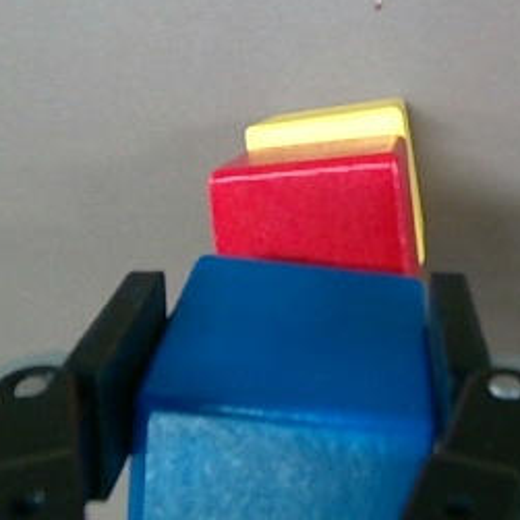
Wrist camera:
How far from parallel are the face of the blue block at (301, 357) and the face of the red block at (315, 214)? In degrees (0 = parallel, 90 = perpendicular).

79°.

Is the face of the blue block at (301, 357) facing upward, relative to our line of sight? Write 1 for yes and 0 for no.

1

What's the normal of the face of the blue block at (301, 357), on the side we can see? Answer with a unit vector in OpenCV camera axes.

x=0.04, y=-0.86, z=-0.50

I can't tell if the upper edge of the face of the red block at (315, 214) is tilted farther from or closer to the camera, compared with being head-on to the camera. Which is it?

Closer.

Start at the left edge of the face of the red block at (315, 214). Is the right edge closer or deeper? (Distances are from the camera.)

Closer.

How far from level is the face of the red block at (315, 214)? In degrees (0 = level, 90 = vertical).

7°.

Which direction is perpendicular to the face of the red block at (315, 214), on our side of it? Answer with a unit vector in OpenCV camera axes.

x=-0.30, y=0.30, z=-0.91

